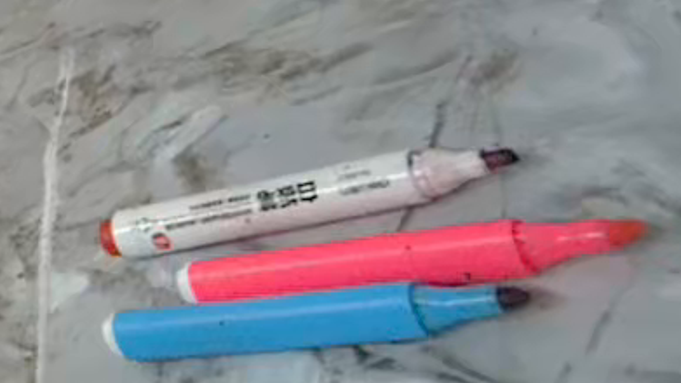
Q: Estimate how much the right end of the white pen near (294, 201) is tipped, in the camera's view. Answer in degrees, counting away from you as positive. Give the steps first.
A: Ends: right (516, 156); left (101, 240)
Axis, left to right (right, down, forward): (0.90, -0.24, -0.37)
Result: -24
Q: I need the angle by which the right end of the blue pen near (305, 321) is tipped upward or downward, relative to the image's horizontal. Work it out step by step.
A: Ends: right (531, 299); left (109, 341)
Result: 6° up
